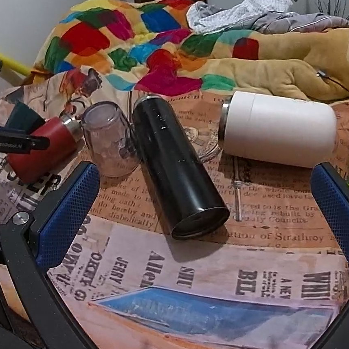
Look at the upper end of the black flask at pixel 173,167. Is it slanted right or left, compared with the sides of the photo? Left.
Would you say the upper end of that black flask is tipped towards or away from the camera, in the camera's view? Away.
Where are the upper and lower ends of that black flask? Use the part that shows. 142,98 and 207,234
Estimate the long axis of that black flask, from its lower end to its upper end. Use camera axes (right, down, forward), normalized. (-0.34, -0.73, 0.59)
